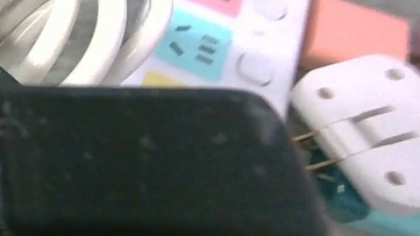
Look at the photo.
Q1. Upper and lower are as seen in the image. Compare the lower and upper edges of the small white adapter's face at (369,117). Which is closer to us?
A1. lower

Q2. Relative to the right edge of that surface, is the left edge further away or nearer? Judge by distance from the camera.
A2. nearer

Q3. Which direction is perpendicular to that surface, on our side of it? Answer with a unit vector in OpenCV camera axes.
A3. [0.26, -0.41, -0.87]

